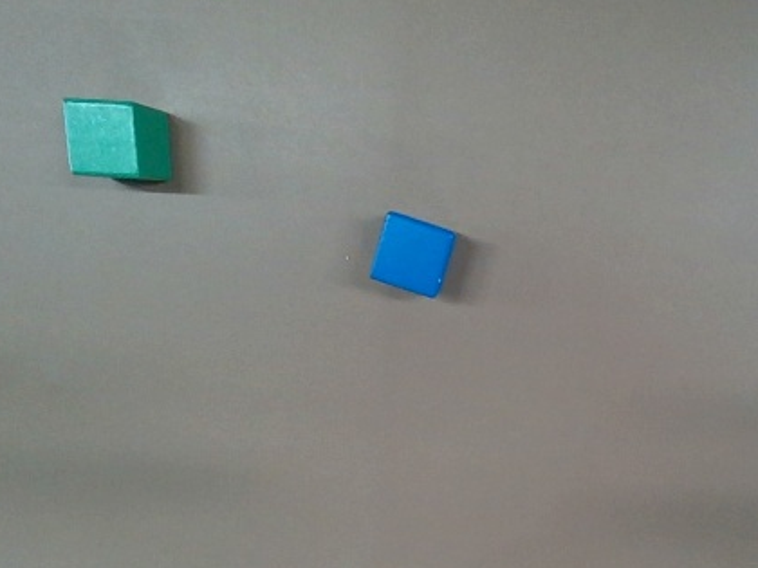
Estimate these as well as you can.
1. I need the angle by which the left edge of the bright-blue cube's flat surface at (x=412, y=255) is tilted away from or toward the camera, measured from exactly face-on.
Away by 9 degrees
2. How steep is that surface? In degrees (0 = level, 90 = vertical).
1 degree
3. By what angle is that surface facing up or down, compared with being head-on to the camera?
Down by 2 degrees
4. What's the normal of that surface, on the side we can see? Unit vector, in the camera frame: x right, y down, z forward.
x=-0.20, y=0.08, z=-0.98
